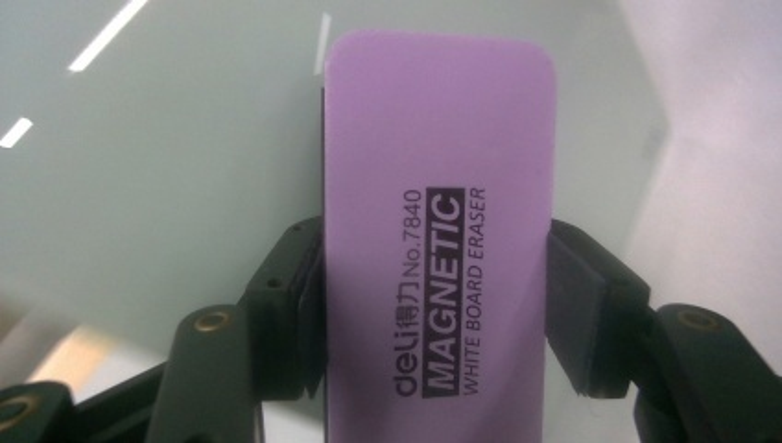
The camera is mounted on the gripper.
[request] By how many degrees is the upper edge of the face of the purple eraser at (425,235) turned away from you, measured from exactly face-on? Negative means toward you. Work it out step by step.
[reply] Normal (right, down, forward): x=0.10, y=-0.04, z=-0.99
Result: 0
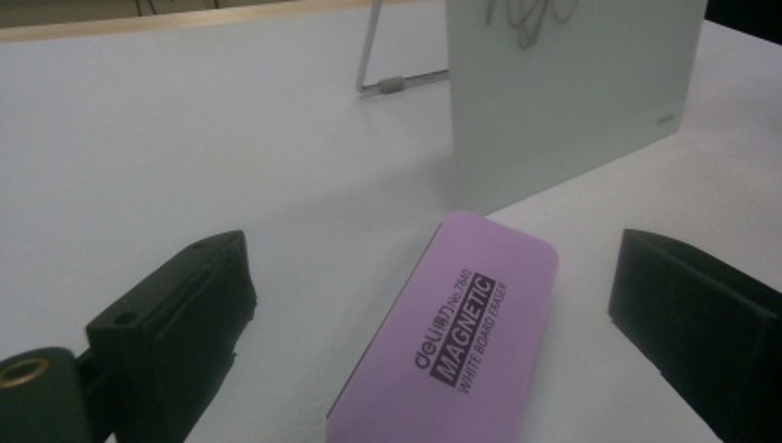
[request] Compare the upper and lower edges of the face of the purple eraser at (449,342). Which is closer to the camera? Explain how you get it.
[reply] Normal (right, down, forward): x=0.09, y=-0.68, z=-0.72
Result: Lower.
